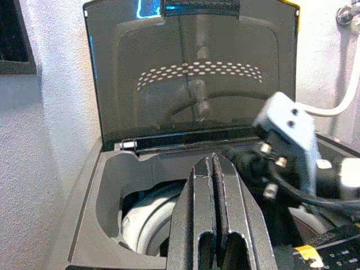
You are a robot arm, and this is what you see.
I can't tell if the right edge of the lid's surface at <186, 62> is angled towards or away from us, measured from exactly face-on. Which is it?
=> away
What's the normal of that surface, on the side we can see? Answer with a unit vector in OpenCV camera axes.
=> (0.22, 0.30, -0.93)
